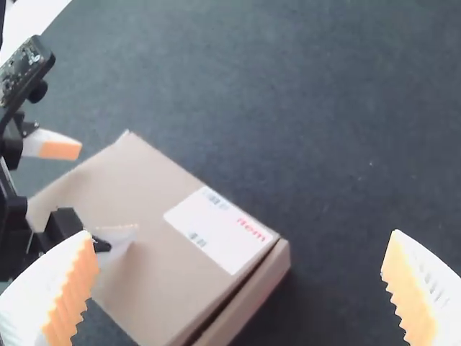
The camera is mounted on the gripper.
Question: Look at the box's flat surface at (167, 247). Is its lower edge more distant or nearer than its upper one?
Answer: nearer

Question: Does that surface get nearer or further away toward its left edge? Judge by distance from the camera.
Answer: further away

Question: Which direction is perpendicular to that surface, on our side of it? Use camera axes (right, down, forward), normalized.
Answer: [-0.15, -0.46, -0.88]

